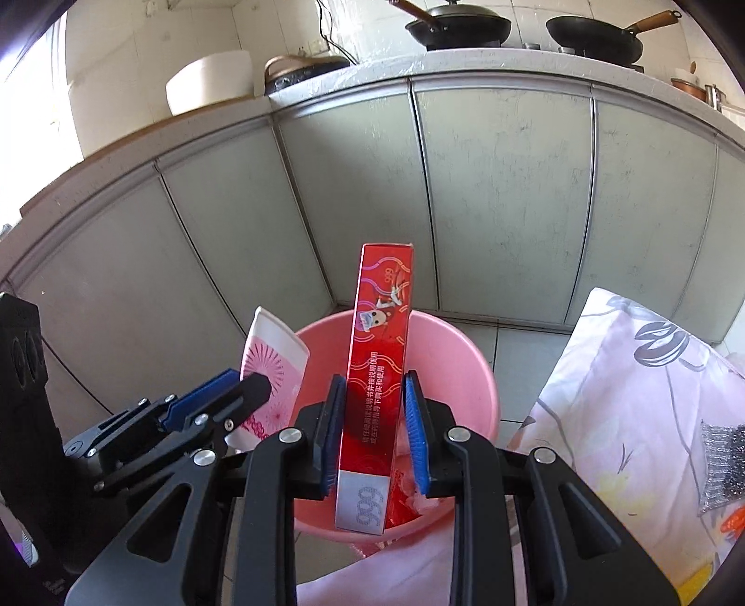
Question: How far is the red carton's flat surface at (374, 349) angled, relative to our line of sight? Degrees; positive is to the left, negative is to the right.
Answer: 4

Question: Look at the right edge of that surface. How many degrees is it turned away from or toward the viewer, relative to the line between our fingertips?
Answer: 4 degrees toward.

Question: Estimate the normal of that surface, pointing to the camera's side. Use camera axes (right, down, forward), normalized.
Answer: [-0.07, -0.23, -0.97]

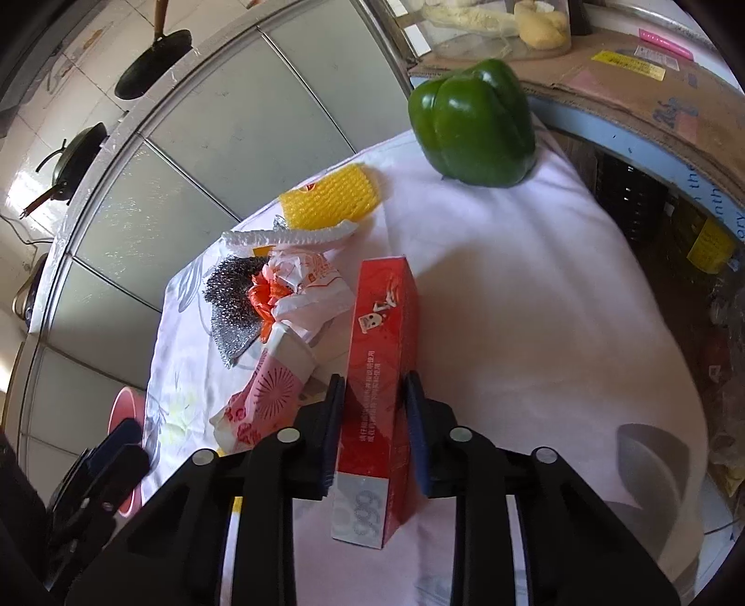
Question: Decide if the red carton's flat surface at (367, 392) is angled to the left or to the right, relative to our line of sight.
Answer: Left.

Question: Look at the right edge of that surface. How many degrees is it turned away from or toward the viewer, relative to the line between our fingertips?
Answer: 15 degrees toward.

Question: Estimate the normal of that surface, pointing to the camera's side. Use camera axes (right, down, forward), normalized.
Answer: [-0.25, -0.38, -0.89]

